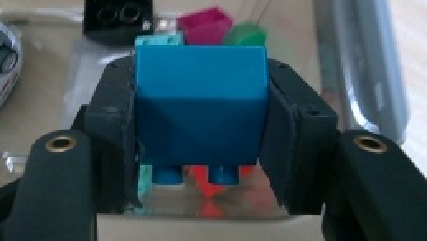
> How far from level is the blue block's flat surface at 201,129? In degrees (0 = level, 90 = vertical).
45°
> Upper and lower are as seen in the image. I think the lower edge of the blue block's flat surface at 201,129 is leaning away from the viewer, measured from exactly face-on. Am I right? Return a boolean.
true
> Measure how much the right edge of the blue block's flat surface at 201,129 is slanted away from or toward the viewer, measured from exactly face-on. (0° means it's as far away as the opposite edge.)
4° away
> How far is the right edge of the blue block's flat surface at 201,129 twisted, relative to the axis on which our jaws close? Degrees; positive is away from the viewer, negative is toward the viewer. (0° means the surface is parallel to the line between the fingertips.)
-2
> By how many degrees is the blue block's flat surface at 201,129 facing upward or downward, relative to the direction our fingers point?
5° down
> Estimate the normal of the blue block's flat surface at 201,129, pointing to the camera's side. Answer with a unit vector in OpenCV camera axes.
x=0.08, y=0.54, z=-0.84
